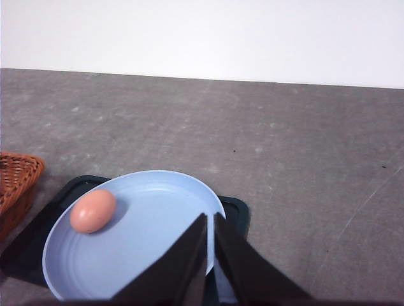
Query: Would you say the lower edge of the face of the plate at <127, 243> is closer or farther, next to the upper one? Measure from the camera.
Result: closer
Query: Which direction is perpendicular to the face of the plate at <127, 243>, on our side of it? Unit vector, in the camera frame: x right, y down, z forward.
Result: x=-0.04, y=-0.78, z=-0.62
